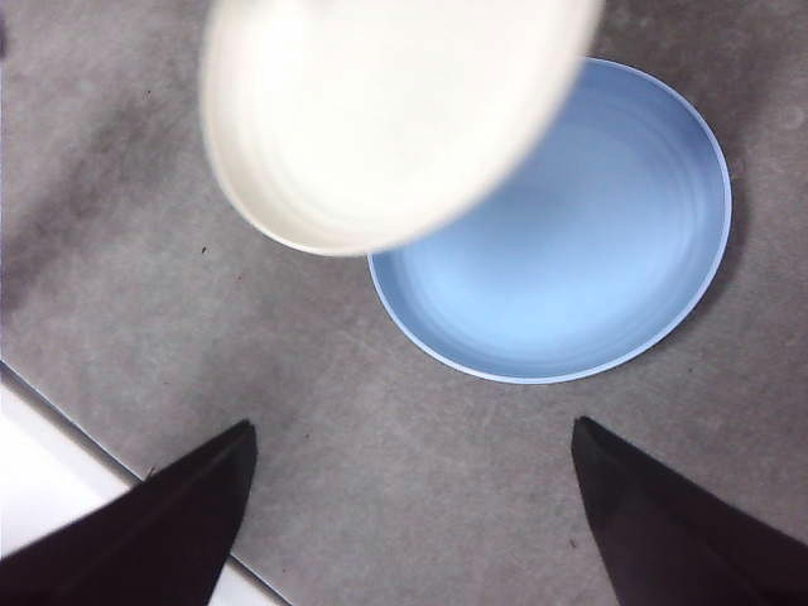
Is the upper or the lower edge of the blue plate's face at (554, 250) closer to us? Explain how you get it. Normal (right, down, forward): (-0.34, -0.30, -0.89)
Result: The lower edge
